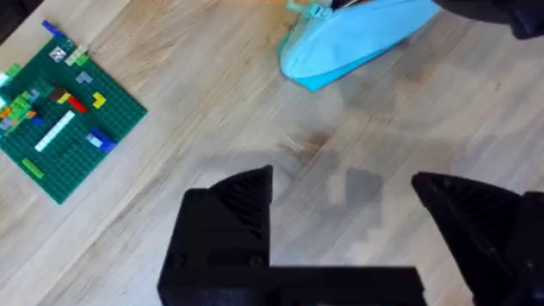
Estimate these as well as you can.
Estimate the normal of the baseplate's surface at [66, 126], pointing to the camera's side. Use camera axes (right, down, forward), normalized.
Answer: (0.00, -0.11, -0.99)
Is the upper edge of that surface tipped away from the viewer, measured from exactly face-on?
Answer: Yes.
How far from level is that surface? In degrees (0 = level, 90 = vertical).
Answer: 1 degree.
